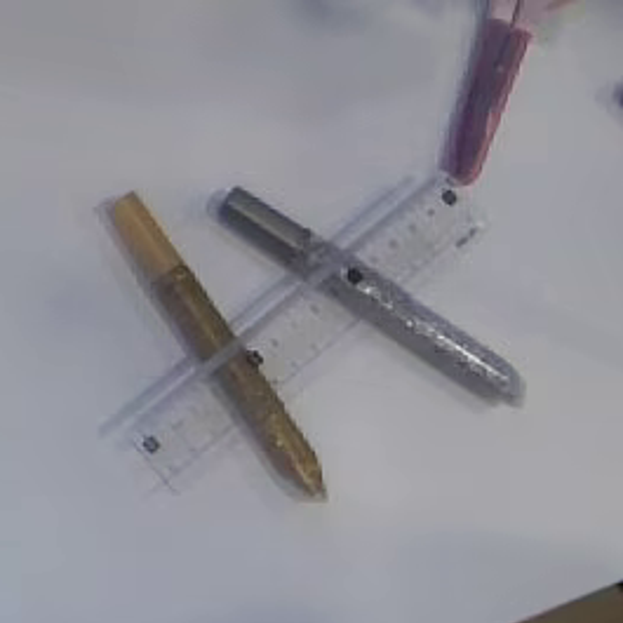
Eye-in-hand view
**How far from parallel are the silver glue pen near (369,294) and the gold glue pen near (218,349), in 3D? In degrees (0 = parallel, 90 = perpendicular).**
23 degrees

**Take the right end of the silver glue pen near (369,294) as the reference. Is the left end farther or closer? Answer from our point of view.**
Closer

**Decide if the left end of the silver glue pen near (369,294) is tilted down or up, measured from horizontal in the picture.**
Up

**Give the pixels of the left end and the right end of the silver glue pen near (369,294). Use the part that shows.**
(224,198) and (524,396)

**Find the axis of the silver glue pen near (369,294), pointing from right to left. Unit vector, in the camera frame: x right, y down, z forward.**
x=-0.80, y=-0.58, z=-0.17

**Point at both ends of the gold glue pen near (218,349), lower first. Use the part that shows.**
(322,499) and (117,202)

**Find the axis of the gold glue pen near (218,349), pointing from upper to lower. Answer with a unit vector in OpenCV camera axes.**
x=0.56, y=0.83, z=-0.04

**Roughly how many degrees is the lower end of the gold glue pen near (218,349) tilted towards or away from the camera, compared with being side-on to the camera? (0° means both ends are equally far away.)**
3 degrees towards

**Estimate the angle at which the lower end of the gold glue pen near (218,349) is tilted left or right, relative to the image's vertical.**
35 degrees right

